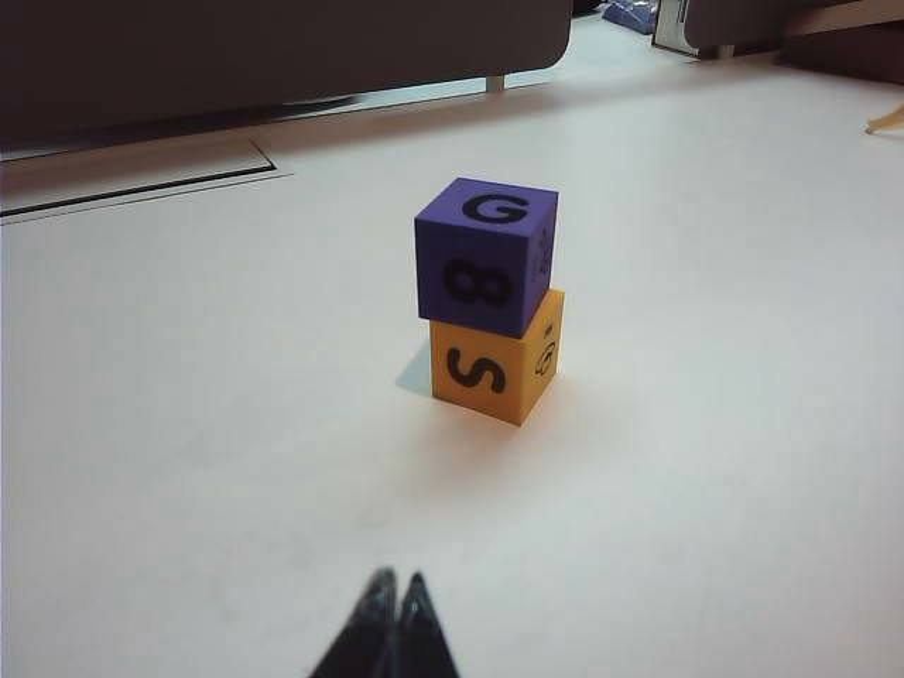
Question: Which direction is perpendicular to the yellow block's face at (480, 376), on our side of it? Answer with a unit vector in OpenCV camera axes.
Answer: (-0.46, 0.50, -0.73)

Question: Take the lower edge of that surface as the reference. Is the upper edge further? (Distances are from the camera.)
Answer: No

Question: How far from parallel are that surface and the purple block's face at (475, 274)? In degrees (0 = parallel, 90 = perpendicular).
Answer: 6°

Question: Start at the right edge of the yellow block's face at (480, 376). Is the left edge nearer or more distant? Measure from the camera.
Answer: More distant

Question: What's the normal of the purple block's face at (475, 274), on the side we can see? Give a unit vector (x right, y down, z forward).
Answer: (-0.36, 0.52, -0.77)

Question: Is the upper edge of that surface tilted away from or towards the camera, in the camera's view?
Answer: Towards

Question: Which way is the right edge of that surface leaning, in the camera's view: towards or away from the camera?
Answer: Towards

